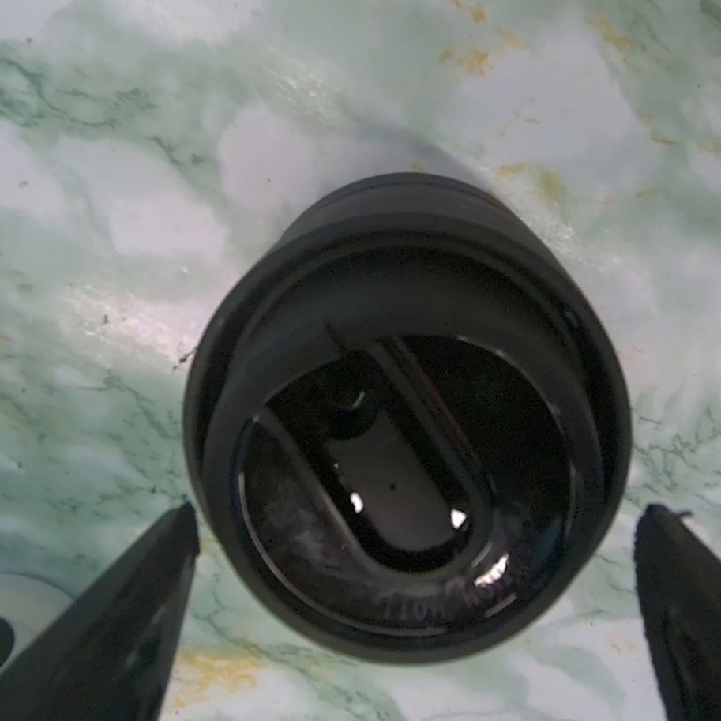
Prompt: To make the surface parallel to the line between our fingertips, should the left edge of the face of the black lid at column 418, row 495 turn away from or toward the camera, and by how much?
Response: turn it 2° toward the camera

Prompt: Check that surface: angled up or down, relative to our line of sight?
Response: down

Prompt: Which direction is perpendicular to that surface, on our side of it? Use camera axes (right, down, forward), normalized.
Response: (-0.11, 0.49, -0.87)

